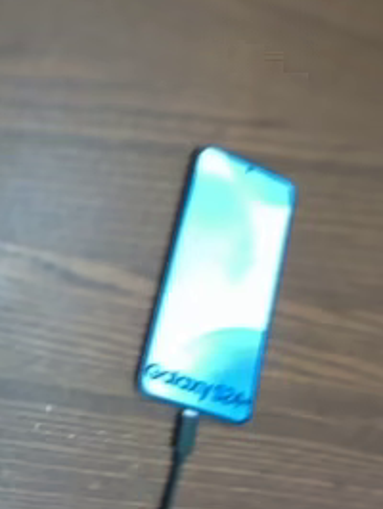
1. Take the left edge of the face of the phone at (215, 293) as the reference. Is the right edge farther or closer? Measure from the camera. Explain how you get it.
Normal (right, down, forward): x=0.48, y=-0.10, z=-0.87
Result: Farther
